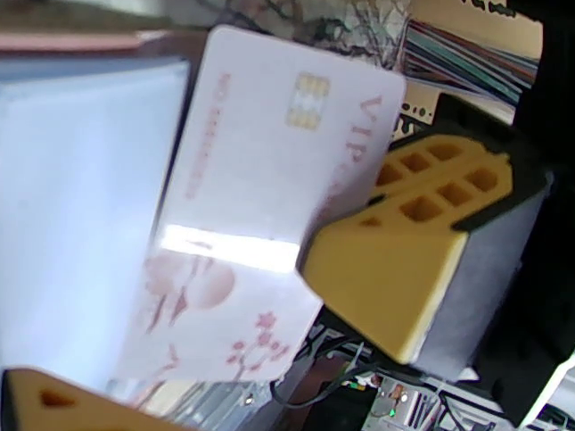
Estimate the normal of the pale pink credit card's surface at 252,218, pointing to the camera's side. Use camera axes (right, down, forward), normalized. x=0.36, y=0.47, z=-0.81
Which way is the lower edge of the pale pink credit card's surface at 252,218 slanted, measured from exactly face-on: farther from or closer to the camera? farther
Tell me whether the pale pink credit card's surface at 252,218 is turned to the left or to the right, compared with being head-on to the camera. right
